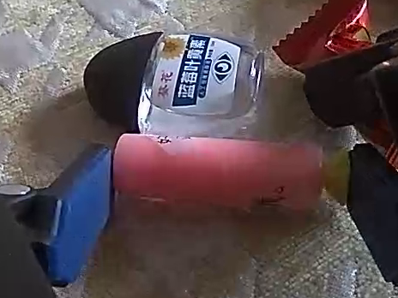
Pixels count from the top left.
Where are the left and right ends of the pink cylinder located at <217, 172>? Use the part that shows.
<112, 161> and <323, 180>
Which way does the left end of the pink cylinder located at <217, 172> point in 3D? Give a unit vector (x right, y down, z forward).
[-0.99, -0.10, 0.05]
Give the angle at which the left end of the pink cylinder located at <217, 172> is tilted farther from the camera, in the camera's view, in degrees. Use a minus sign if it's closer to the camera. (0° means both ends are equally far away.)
1
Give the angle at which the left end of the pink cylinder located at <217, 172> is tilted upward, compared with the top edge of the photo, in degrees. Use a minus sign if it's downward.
5
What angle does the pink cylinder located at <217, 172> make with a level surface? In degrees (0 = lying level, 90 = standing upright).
4 degrees.
